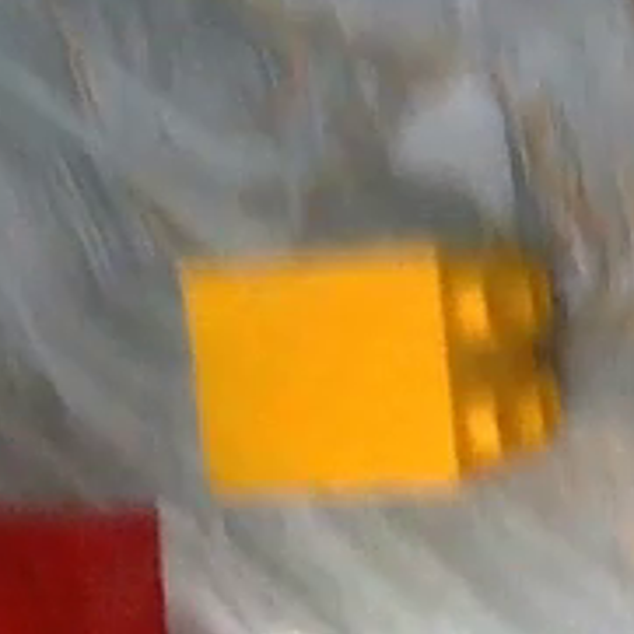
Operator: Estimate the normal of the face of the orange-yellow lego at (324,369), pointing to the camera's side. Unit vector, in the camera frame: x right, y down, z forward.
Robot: [-0.50, 0.05, -0.86]
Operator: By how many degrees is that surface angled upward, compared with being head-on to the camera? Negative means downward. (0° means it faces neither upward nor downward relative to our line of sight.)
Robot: -5
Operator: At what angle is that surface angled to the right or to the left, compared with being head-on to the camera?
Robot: left by 30 degrees
